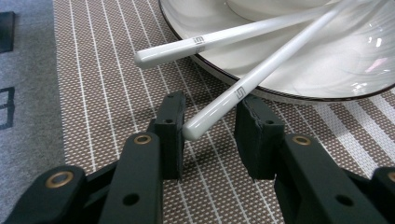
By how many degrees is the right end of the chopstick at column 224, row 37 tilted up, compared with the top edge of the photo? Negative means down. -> 15
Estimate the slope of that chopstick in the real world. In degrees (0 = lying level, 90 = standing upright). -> 2 deg.
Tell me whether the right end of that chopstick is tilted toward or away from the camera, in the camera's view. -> Away from the camera.
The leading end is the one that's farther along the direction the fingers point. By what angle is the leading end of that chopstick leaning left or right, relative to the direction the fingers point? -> Right by 64 deg.
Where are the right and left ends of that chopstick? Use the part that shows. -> column 332, row 9 and column 134, row 61
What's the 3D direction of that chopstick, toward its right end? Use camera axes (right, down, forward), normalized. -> x=0.88, y=-0.34, z=0.34
